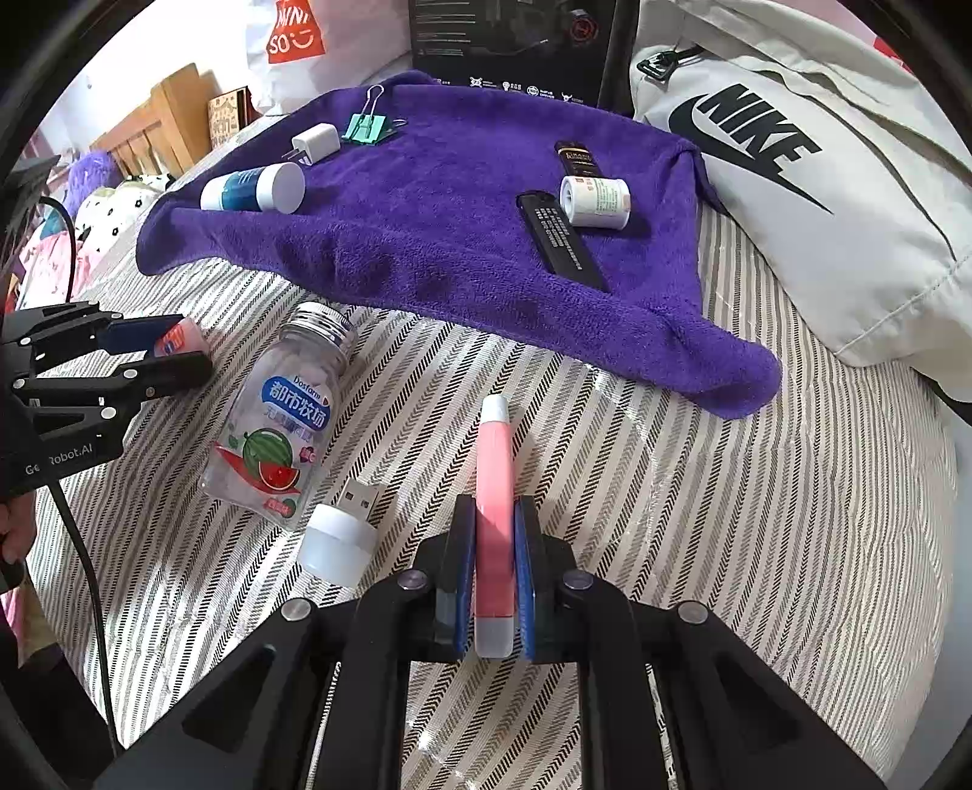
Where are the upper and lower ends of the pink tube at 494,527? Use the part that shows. 495,395 and 493,657
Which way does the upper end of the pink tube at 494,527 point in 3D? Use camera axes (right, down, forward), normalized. (0.02, -0.84, 0.54)
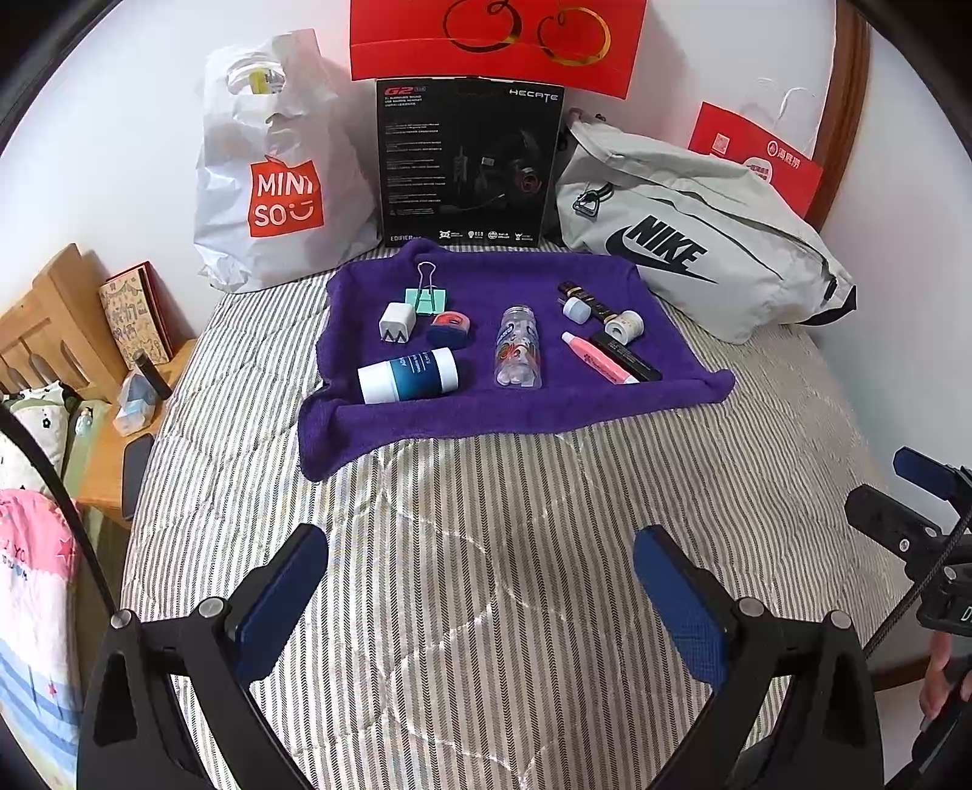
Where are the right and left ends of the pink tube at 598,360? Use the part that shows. 634,387 and 562,334
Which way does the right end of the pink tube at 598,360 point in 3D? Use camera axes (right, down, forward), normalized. (0.67, 0.59, -0.45)
